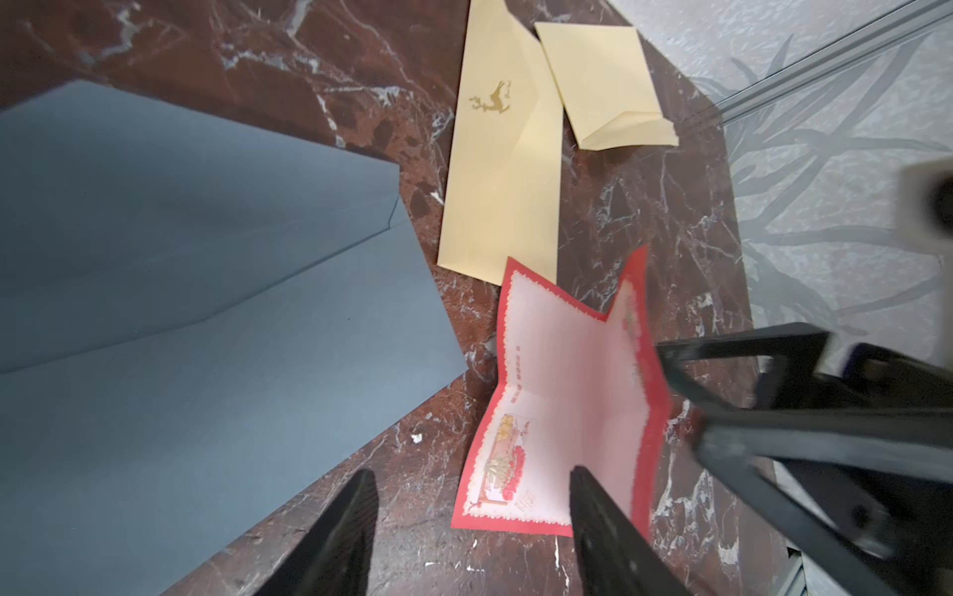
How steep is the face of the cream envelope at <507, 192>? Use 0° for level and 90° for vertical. 1°
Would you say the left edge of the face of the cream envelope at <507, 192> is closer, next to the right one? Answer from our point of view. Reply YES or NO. YES
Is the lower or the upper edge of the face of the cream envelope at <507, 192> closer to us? the lower edge
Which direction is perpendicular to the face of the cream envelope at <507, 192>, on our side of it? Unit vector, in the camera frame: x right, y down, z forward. x=0.61, y=-0.13, z=-0.78
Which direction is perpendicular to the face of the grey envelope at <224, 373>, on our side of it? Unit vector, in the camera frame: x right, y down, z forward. x=0.59, y=-0.12, z=-0.80
